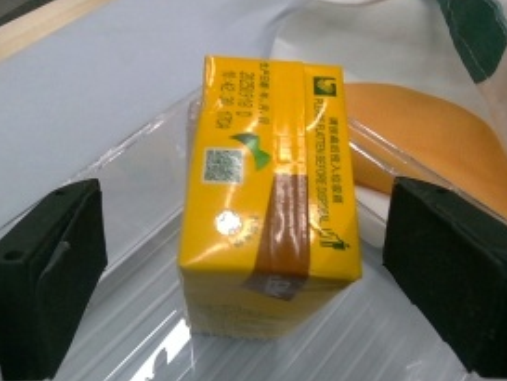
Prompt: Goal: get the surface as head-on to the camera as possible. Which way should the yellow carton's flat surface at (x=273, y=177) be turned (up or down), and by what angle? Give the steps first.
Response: Normal (right, down, forward): [0.12, -0.40, -0.91]
Result: turn it 26 degrees down

